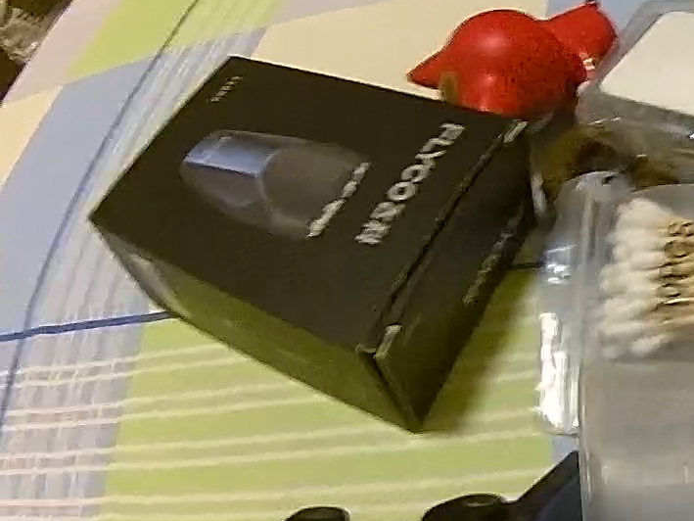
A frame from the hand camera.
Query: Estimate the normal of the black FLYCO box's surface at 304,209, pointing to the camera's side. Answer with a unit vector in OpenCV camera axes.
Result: (-0.35, -0.59, -0.73)
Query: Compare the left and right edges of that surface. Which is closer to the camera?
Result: Right.
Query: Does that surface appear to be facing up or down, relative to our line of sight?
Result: Up.
